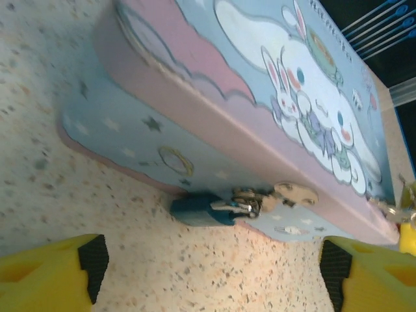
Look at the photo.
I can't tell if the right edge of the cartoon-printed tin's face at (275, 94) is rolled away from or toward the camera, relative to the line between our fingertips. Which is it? Away
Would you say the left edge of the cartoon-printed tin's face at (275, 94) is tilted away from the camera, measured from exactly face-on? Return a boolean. False
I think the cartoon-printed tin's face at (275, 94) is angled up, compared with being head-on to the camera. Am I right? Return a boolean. True
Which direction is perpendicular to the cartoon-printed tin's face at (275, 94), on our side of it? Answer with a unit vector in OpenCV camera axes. (0.63, -0.27, -0.73)
